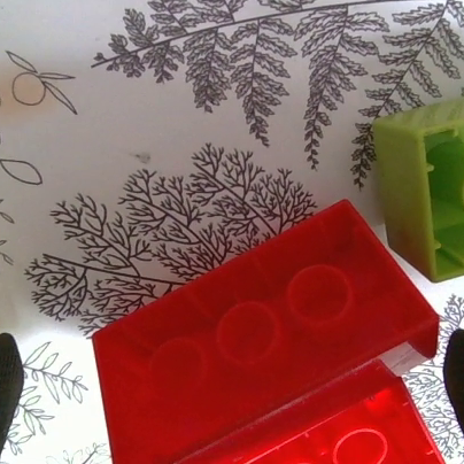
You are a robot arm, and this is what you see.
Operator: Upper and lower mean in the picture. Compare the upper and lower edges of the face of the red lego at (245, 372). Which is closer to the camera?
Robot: the lower edge
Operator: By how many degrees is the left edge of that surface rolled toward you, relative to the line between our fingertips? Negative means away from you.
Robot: -12
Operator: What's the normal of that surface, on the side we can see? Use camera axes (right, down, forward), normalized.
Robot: x=-0.21, y=-0.48, z=-0.85
